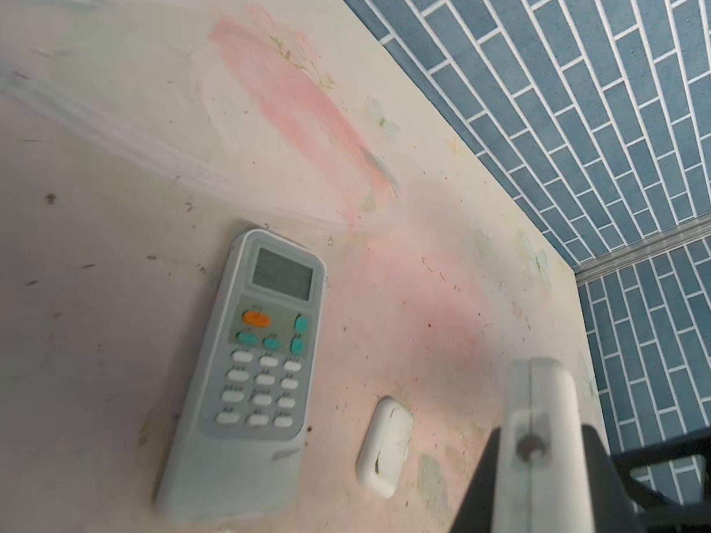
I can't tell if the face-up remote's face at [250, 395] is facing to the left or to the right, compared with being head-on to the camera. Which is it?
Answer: right
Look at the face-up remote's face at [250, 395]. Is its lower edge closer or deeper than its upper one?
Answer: closer
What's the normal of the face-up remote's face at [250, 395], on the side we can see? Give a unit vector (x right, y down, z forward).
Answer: [0.67, -0.32, -0.67]
